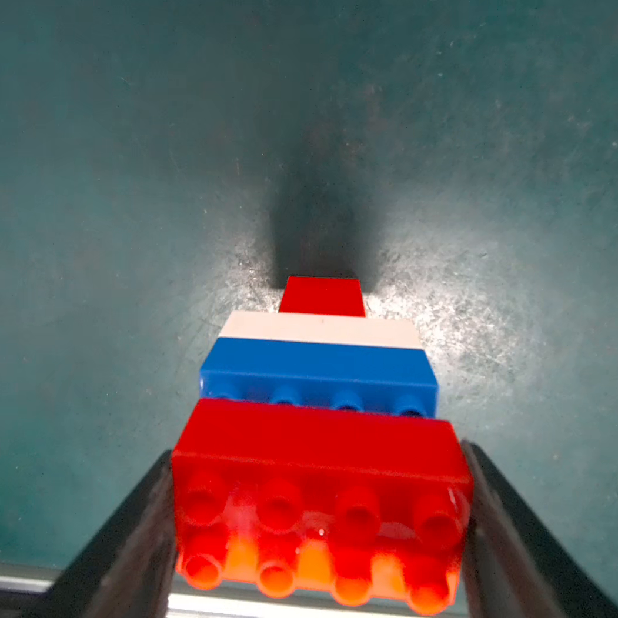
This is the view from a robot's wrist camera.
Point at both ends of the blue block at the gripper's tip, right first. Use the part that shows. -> <437, 383> and <201, 368>
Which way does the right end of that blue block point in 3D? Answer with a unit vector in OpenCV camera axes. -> x=1.00, y=0.06, z=-0.03
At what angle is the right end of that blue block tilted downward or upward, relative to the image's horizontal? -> Downward by 4 degrees
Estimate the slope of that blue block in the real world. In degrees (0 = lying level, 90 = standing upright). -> 1 degree
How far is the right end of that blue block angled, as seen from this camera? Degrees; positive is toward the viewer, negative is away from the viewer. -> 0
